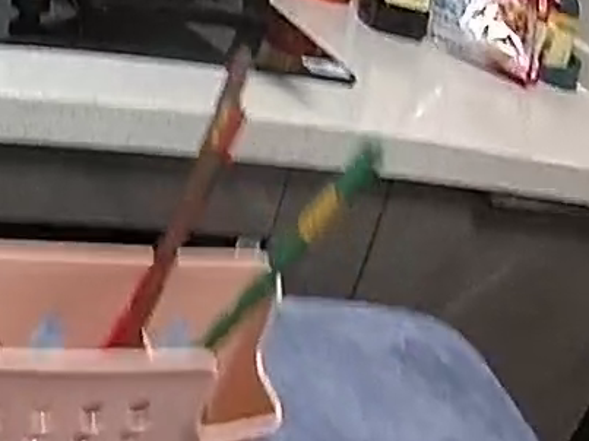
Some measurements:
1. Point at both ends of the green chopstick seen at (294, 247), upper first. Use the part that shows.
(380, 143) and (204, 348)
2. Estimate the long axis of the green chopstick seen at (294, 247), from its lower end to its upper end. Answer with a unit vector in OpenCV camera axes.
(0.65, -0.72, -0.23)
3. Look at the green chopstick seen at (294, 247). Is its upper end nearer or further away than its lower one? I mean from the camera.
nearer
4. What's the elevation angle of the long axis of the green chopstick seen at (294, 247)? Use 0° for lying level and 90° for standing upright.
66°
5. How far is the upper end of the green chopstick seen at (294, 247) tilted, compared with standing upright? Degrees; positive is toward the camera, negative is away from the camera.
-11
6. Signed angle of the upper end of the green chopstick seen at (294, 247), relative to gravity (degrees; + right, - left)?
22
